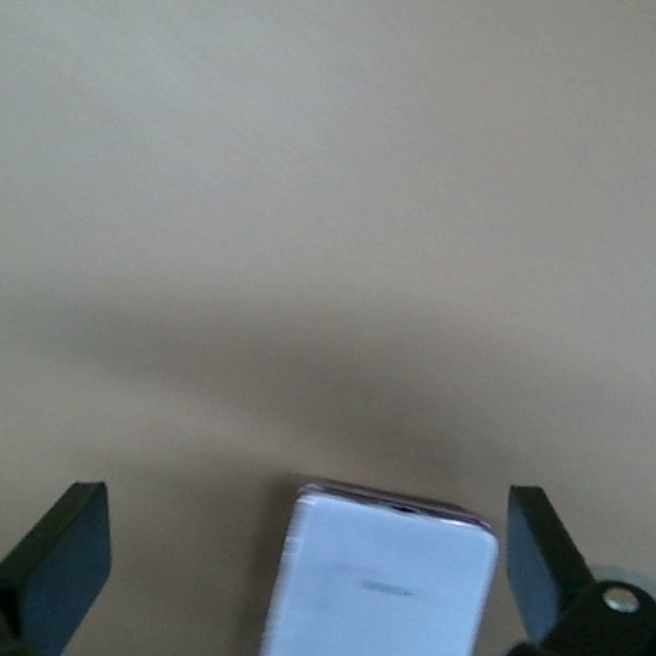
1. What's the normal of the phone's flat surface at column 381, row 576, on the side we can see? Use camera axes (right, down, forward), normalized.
(0.00, 0.15, -0.99)
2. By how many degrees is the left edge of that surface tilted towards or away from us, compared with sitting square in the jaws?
2° towards.
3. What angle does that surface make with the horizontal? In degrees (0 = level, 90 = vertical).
3°.
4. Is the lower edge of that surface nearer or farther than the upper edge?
Farther.
